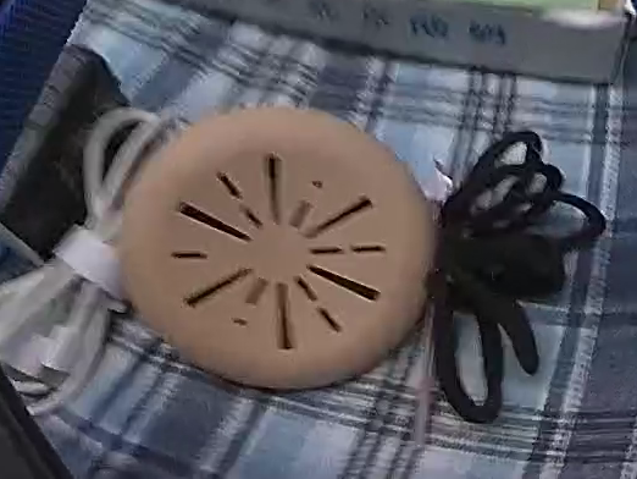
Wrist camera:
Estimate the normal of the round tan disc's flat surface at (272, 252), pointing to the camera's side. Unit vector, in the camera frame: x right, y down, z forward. x=0.05, y=0.17, z=-0.98
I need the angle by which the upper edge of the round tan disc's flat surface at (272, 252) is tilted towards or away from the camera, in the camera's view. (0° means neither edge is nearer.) 11° towards the camera
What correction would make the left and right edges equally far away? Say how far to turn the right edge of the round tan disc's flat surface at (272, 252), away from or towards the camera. 0°
